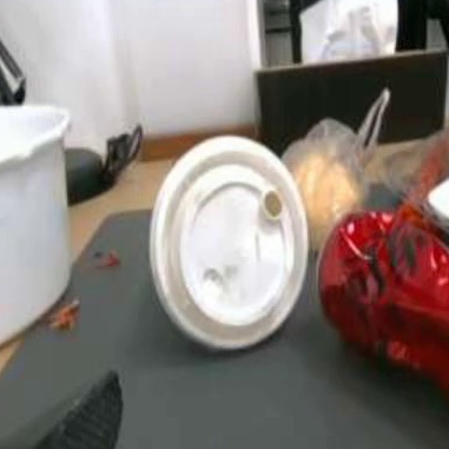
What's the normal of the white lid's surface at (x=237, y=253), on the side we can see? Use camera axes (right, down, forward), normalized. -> (0.16, -0.01, -0.99)
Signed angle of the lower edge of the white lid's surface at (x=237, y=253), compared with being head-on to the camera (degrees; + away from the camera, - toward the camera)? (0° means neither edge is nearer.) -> 2
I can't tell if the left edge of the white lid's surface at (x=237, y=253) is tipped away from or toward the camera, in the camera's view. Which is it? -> toward the camera
